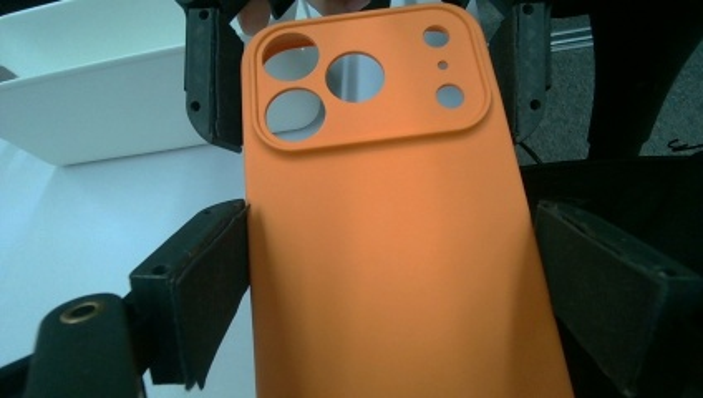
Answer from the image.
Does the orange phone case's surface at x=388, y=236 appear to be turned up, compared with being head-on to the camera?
Yes.
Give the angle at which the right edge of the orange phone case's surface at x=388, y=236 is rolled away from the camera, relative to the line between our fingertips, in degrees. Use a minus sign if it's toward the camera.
-2
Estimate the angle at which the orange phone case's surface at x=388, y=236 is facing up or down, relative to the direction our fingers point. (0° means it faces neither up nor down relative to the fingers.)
Up by 32 deg.
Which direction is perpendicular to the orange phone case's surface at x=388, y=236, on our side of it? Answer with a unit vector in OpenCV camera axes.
[-0.04, -0.25, -0.97]
